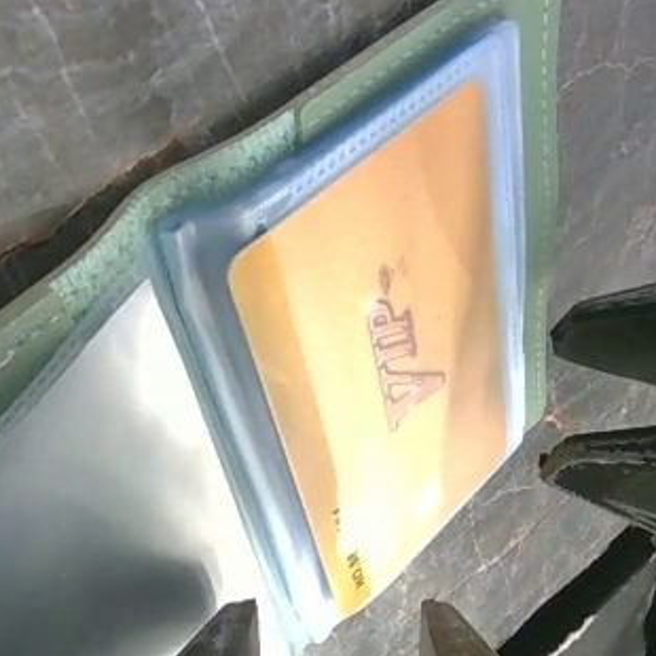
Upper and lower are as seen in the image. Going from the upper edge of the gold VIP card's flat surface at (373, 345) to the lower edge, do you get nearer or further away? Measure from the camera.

further away

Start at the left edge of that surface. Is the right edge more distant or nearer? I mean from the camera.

more distant

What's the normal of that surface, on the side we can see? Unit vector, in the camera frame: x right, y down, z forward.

(0.71, 0.31, -0.63)

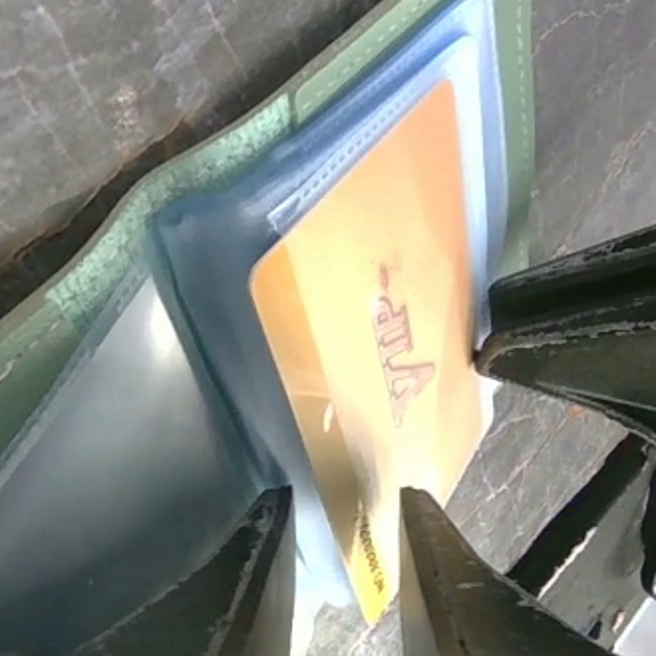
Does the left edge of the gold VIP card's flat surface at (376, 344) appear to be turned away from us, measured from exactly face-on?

no

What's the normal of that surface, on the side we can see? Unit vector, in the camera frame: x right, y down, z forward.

(0.79, 0.26, -0.55)

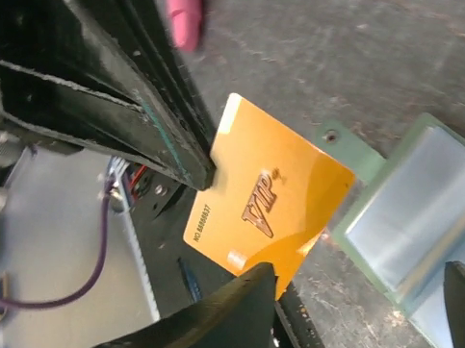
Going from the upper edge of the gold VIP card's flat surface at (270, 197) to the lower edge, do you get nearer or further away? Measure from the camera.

further away

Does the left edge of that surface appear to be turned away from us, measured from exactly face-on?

yes

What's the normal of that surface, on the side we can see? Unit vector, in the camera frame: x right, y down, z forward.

(-0.56, 0.37, -0.74)

